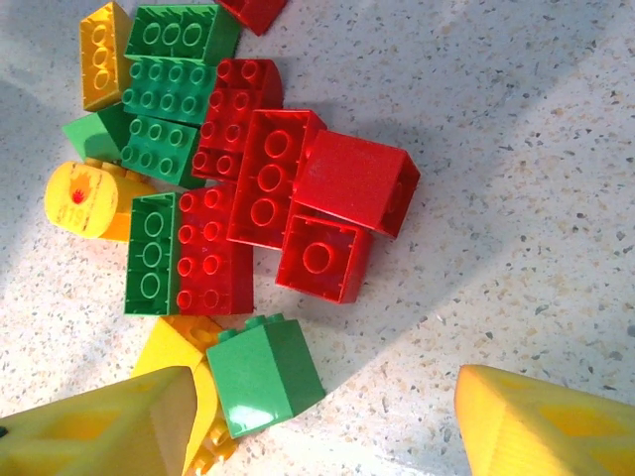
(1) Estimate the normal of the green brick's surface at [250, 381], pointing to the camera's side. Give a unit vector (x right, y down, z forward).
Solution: [-0.39, -0.13, -0.91]
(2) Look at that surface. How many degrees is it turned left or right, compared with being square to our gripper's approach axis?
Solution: 26° left.
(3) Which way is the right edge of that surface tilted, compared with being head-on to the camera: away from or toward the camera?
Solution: Toward the camera.
